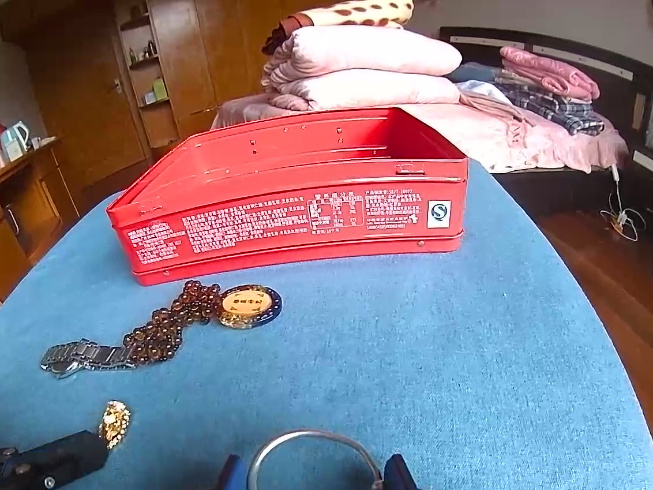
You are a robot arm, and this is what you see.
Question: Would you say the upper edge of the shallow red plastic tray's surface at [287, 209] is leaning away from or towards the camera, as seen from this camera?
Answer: Towards

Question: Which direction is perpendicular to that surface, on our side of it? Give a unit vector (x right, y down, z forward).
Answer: x=0.02, y=0.49, z=-0.87

